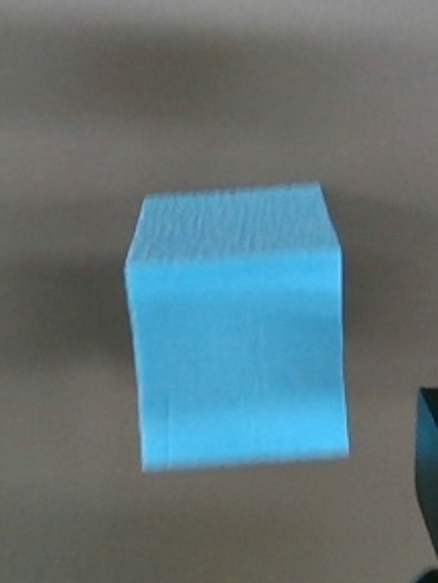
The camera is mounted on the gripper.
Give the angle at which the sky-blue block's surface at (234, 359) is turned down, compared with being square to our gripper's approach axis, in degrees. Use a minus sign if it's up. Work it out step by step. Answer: Normal (right, down, forward): x=0.00, y=0.41, z=-0.91
Fingers: x=0.02, y=-0.31, z=0.95
Result: 6
